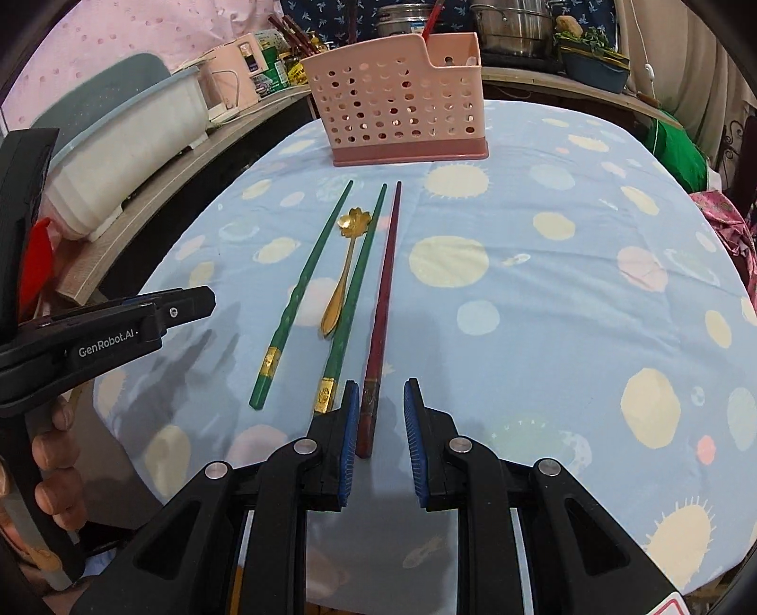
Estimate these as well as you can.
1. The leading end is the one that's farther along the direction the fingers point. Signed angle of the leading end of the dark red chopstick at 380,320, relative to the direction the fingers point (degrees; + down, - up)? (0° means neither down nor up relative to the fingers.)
-40
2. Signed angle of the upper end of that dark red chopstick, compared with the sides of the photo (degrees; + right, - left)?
8
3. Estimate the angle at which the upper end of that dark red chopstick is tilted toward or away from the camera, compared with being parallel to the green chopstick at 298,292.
1° away.
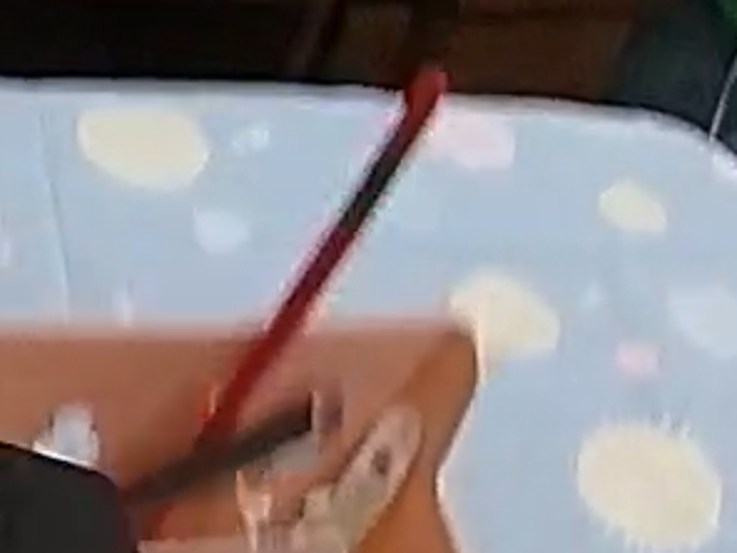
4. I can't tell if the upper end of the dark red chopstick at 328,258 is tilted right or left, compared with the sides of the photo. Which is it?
Right.
